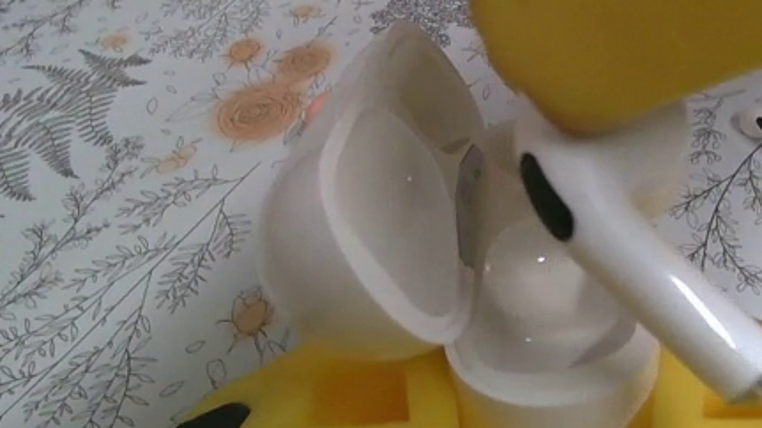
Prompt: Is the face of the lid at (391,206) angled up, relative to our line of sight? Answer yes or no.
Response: yes

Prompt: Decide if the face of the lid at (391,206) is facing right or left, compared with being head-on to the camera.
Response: right

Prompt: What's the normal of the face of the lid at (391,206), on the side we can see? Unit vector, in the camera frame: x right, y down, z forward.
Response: x=0.74, y=-0.50, z=-0.46

